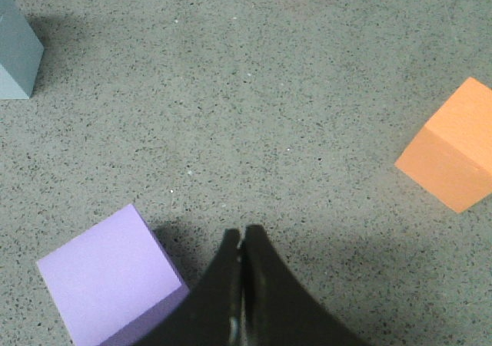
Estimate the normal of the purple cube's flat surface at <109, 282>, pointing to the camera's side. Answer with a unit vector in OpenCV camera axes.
(0.01, -0.40, -0.92)
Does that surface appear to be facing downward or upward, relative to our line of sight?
upward
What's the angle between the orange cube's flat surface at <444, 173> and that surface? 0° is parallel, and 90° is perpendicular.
89°
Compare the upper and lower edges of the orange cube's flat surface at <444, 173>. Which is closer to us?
the upper edge
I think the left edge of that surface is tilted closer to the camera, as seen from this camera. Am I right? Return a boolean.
false
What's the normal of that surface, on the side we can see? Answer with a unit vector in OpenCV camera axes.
(-0.71, 0.65, -0.28)
